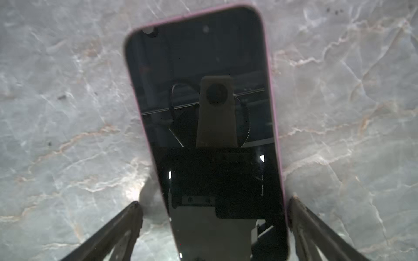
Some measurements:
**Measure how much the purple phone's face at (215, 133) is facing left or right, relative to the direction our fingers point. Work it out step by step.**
Normal (right, down, forward): [-0.05, 0.17, -0.98]
Fingers: [0.02, -0.48, 0.88]
Result: left by 2 deg

